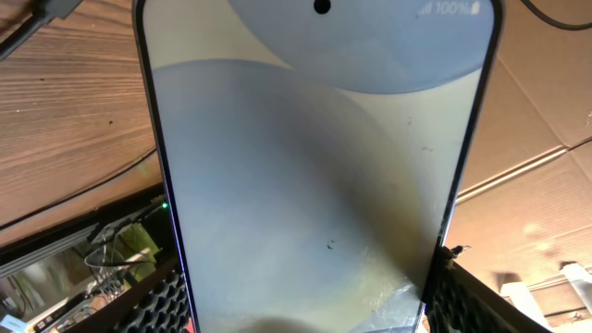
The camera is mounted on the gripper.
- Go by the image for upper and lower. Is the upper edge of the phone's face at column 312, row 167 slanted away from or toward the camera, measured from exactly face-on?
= Toward.
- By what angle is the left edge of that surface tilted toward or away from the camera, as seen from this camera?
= 3 deg toward.
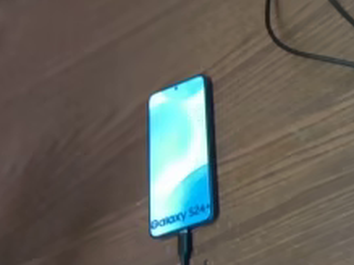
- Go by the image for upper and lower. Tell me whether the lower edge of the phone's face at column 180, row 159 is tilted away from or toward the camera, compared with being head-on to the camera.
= Toward.
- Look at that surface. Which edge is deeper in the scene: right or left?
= Left.
